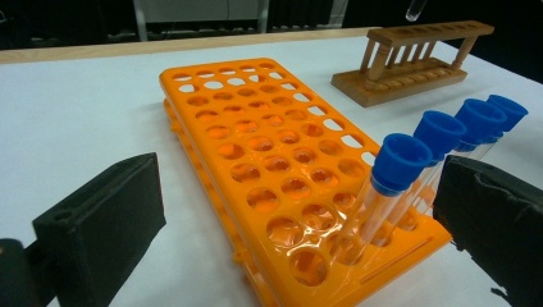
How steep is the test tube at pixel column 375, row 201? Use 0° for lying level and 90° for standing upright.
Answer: 84°
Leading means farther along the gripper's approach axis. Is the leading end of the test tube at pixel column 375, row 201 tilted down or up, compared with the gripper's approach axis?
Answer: down
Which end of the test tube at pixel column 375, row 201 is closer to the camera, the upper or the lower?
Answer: upper
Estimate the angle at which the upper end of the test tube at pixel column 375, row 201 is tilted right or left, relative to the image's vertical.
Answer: 31° right
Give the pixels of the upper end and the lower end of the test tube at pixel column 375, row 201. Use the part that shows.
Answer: column 413, row 138 and column 338, row 263
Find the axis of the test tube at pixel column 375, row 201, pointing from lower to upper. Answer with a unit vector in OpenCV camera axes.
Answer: (0.07, -0.69, -0.72)
